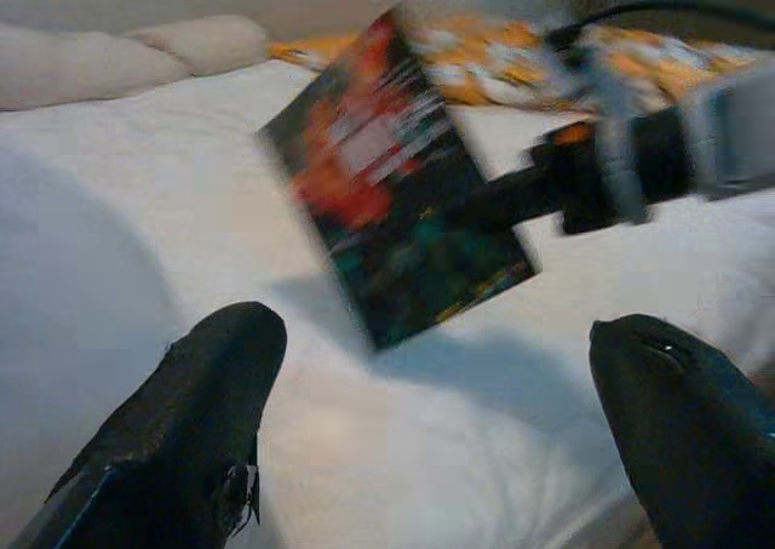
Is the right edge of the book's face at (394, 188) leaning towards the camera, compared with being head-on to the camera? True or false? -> true
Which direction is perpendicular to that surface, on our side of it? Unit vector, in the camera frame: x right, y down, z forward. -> [-0.53, 0.21, -0.82]
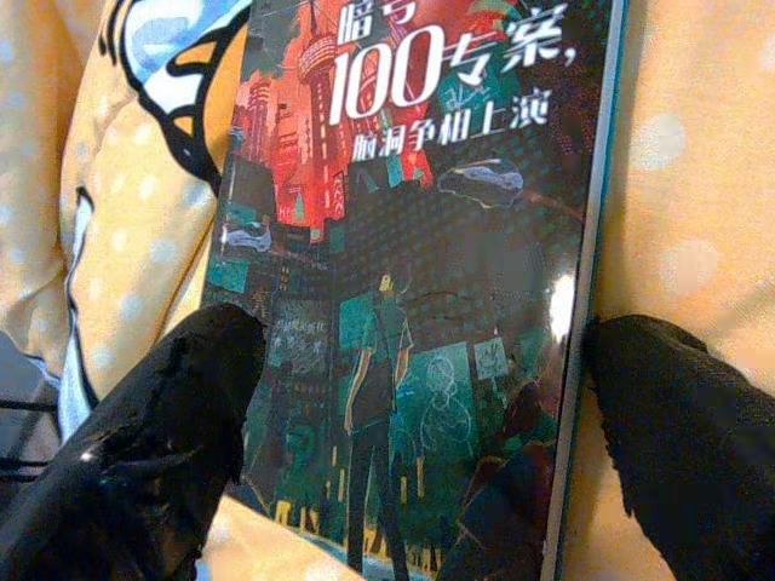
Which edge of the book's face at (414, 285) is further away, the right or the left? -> left
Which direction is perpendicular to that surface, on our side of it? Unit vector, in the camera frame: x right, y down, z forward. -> [-0.65, -0.16, -0.74]
